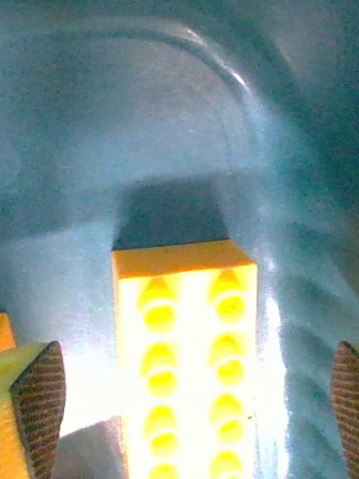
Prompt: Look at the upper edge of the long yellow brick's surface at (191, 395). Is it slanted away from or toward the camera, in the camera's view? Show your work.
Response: Normal (right, down, forward): (0.20, 0.33, -0.92)
Result: toward the camera

